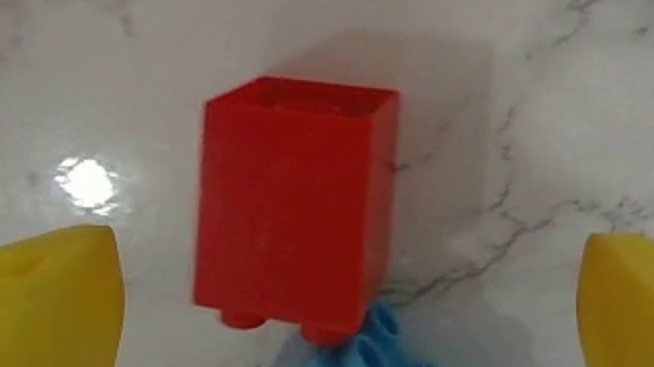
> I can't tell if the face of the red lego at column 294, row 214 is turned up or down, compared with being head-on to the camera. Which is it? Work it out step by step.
Normal (right, down, forward): x=-0.23, y=0.25, z=-0.94
Result: down
